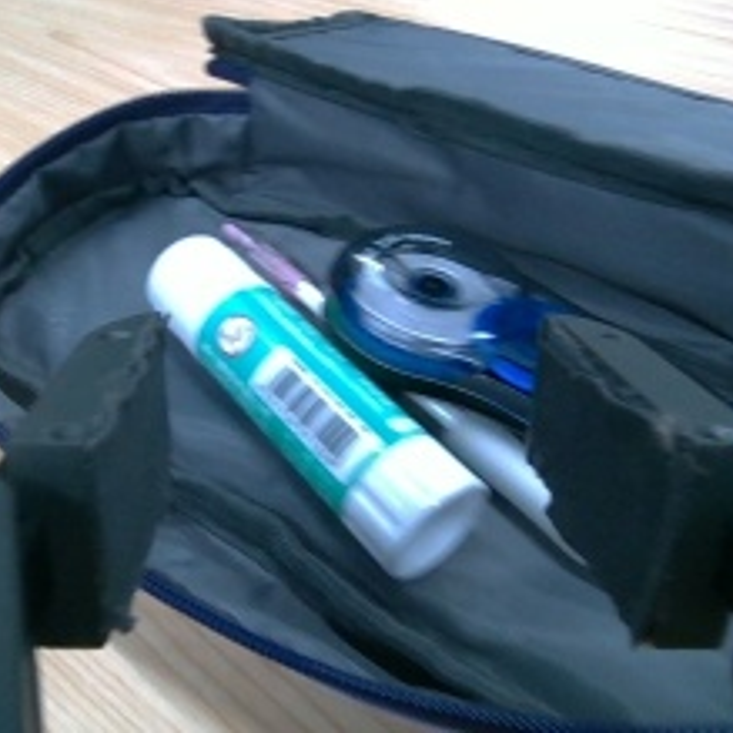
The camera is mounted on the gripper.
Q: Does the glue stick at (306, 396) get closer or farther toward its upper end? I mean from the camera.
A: Farther.
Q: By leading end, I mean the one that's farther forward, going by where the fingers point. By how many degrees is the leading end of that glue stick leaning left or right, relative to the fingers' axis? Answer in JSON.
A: {"direction": "left", "degrees": 40}
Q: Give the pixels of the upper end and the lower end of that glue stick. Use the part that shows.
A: (165, 252) and (454, 546)
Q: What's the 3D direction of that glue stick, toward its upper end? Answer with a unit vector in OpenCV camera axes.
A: [-0.65, -0.60, 0.47]
